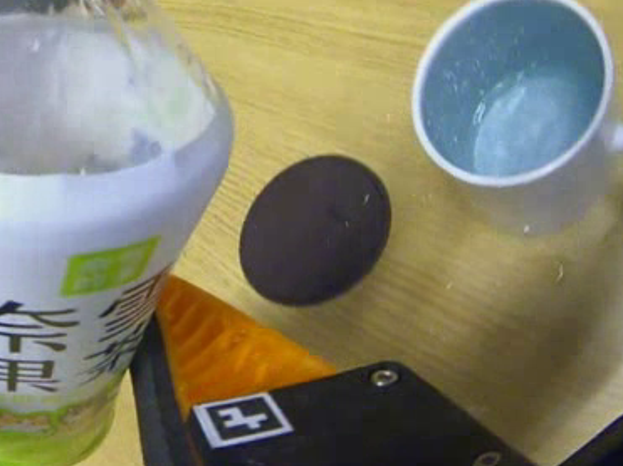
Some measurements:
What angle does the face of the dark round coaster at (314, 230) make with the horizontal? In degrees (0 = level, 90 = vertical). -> 0°
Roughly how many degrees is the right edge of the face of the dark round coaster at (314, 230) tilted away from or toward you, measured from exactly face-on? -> Toward by 26°
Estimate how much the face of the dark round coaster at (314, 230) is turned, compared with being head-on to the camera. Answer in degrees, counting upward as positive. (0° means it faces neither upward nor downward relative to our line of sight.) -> 13
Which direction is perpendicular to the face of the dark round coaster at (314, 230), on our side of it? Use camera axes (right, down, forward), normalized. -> [-0.44, -0.21, -0.87]
